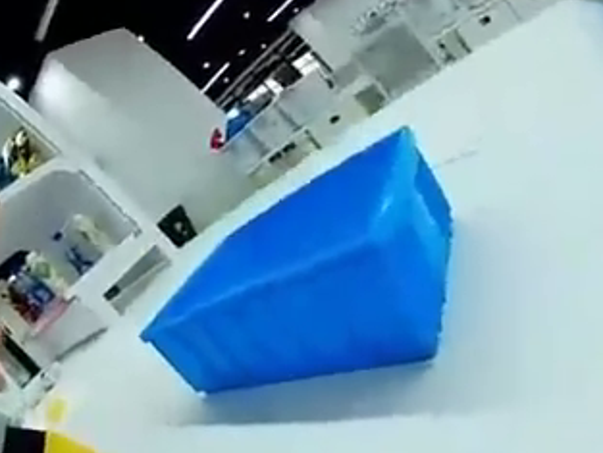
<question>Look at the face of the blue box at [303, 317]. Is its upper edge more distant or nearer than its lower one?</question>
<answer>Nearer.</answer>
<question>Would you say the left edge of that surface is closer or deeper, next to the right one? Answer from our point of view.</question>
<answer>Deeper.</answer>
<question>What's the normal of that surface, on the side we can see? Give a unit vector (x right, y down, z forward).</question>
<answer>(-0.28, 0.54, -0.79)</answer>
